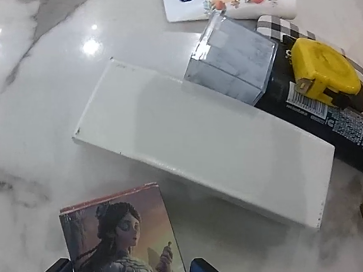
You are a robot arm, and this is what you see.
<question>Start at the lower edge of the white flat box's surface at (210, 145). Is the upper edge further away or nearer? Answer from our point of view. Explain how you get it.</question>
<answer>Normal (right, down, forward): [0.14, -0.35, -0.93]
Result: further away</answer>
